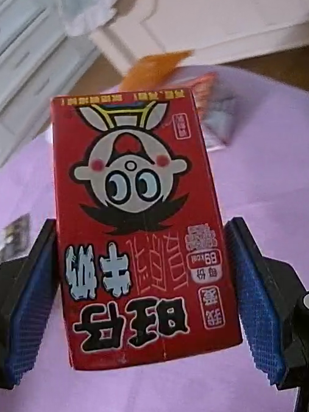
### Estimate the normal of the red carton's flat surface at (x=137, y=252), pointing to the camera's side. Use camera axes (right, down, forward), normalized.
x=0.12, y=-0.28, z=-0.95

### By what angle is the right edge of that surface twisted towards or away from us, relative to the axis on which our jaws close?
4 degrees away

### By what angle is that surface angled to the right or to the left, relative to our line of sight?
4 degrees right

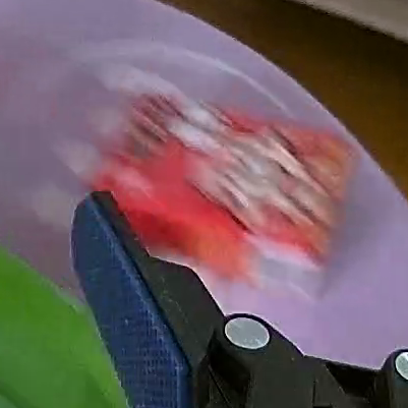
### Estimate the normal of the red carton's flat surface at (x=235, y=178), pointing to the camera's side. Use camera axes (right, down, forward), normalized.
x=-0.02, y=-0.51, z=-0.86

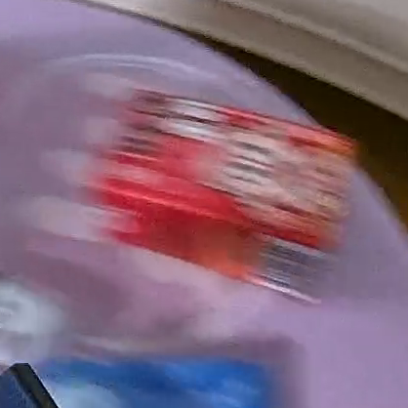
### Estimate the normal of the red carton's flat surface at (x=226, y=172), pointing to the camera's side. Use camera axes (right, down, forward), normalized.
x=0.04, y=-0.57, z=-0.82

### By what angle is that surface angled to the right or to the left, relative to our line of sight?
4 degrees right

